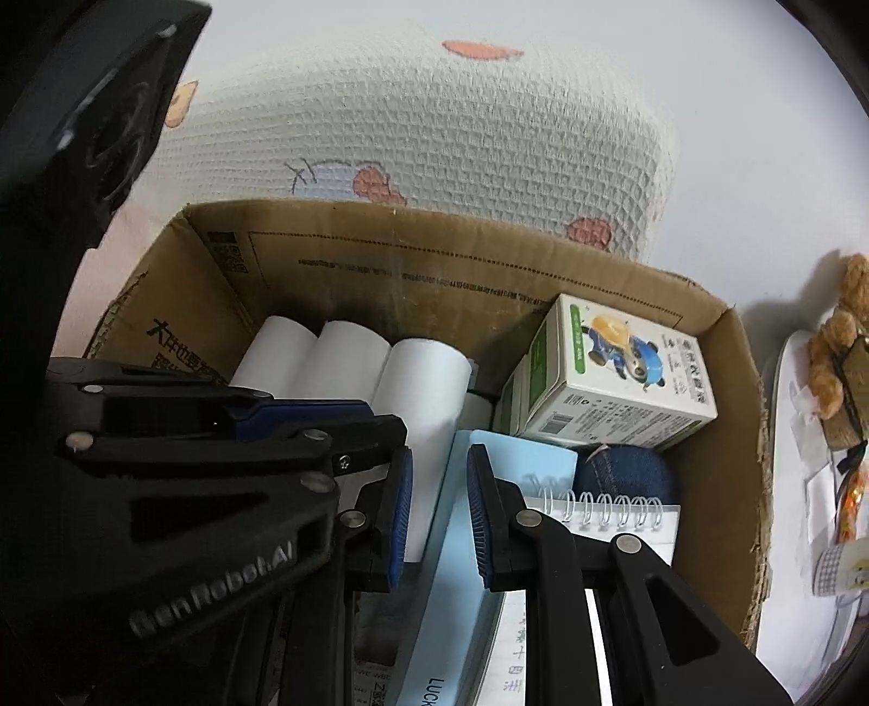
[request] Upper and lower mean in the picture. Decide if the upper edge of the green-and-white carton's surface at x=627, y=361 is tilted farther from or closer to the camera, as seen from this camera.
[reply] farther from the camera
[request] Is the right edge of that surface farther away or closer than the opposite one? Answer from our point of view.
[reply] farther away
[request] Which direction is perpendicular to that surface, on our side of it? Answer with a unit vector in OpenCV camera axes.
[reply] x=0.07, y=-0.55, z=-0.83
